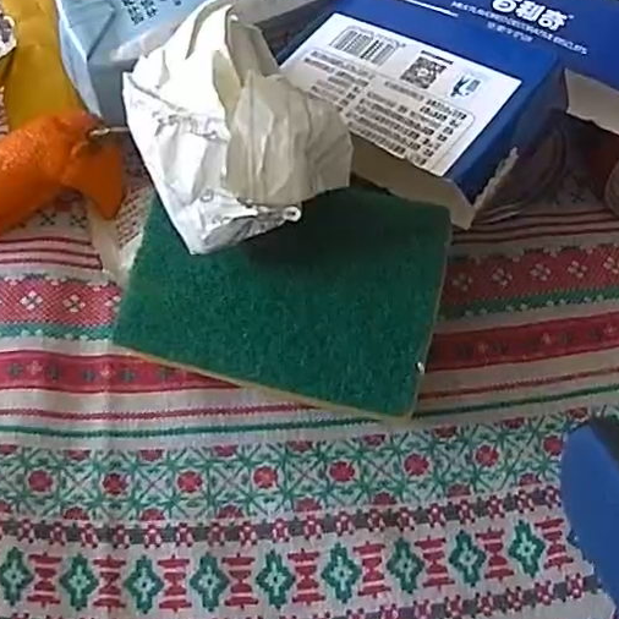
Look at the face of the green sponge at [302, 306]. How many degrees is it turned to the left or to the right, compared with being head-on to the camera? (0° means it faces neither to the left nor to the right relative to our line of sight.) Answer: 9° left.
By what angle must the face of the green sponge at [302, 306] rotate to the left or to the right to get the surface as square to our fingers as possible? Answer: Turn it 17° right.
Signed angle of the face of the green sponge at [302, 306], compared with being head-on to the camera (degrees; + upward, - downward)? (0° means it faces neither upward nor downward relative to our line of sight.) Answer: 12
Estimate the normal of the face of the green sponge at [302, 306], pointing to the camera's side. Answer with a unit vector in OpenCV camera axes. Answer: x=-0.14, y=-0.20, z=-0.97
